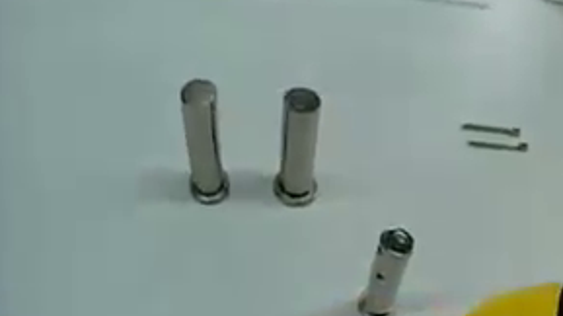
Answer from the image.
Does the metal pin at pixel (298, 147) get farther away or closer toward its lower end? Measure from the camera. Farther away
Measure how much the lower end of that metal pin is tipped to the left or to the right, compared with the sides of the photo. 5° left
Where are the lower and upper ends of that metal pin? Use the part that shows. (294, 205) and (304, 89)
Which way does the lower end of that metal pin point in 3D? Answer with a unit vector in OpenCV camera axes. x=-0.05, y=0.70, z=0.72
